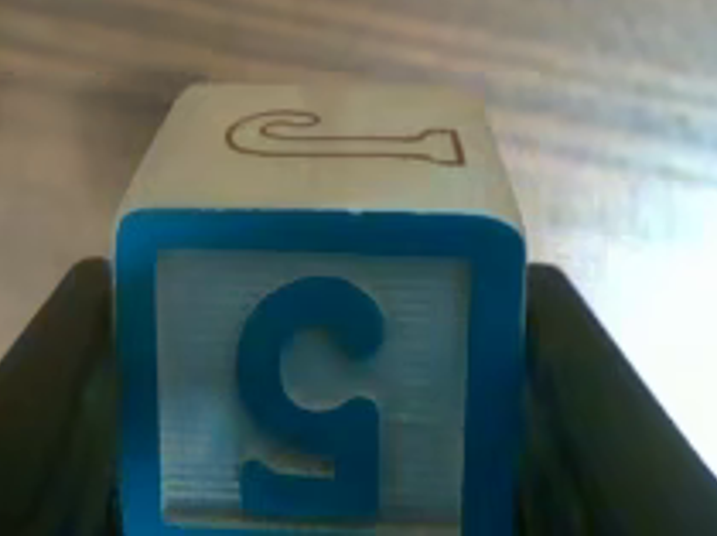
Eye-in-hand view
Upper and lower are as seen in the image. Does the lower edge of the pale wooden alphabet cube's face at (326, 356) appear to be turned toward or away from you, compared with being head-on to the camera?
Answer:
Away.
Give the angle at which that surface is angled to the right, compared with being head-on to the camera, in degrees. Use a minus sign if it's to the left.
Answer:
-4
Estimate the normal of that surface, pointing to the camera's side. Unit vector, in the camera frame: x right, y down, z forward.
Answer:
(-0.03, 0.42, -0.91)
